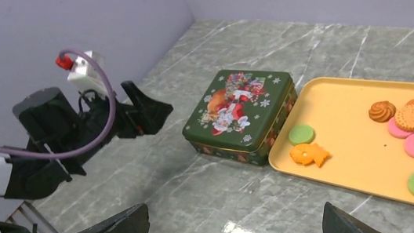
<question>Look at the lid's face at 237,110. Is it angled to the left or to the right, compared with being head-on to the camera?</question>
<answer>Left.</answer>
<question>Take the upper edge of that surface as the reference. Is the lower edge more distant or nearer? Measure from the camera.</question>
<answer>Nearer.</answer>
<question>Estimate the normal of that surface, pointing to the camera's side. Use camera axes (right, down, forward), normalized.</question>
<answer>(-0.47, -0.61, -0.63)</answer>
